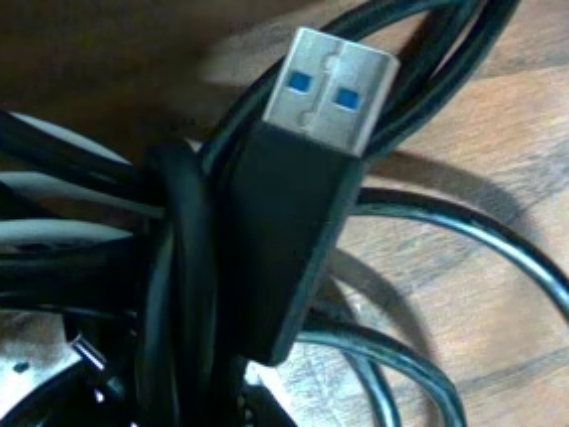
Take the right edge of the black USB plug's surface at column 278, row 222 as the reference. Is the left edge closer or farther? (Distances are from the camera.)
Farther
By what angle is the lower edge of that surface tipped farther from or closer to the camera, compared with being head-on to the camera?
9° farther
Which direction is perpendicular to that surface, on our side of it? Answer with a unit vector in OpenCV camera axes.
x=-0.24, y=0.14, z=-0.96
